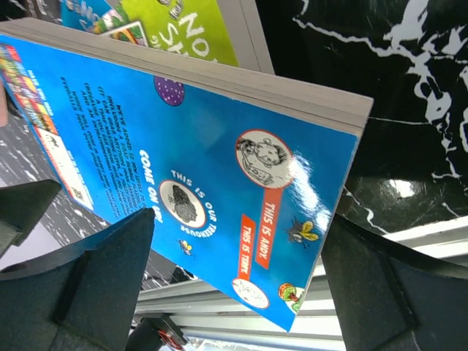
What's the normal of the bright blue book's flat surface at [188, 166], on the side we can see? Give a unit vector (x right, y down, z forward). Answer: [-0.51, 0.53, -0.67]
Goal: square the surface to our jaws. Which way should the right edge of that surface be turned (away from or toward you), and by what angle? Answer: turn it 31° away from me
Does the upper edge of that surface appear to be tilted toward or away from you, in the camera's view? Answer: toward
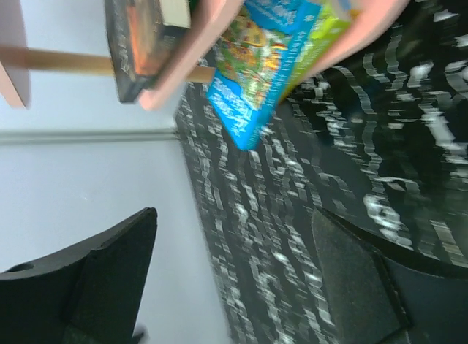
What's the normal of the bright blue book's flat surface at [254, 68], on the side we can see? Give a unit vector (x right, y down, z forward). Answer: [-0.86, 0.12, -0.50]
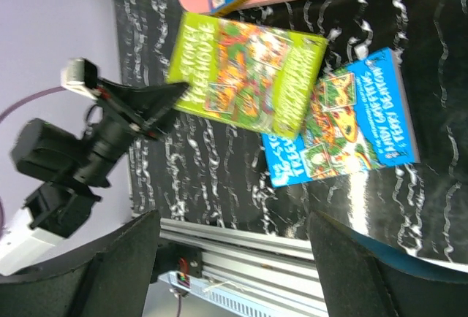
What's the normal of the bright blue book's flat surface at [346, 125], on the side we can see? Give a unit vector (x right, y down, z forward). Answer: [-0.71, 0.08, -0.70]
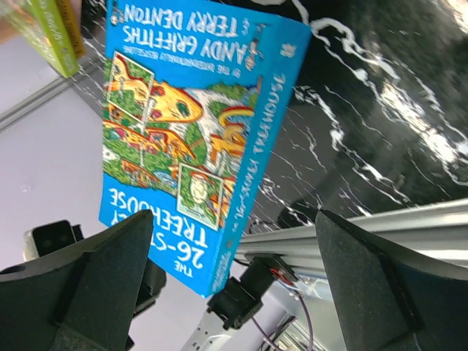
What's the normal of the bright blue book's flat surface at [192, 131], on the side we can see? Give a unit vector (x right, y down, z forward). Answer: [-0.53, 0.24, -0.81]
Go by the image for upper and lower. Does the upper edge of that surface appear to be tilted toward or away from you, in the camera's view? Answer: toward
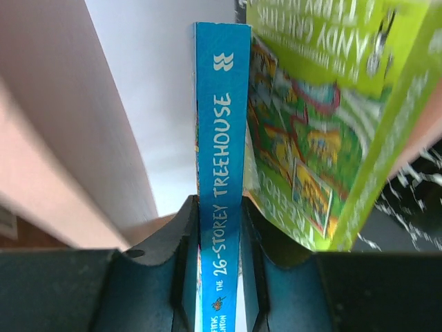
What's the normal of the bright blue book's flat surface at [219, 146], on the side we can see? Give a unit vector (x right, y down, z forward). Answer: [0.23, 0.41, -0.88]
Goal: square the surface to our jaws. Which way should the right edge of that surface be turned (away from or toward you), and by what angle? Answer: turn it 14° toward me
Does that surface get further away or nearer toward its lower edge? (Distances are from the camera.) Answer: further away
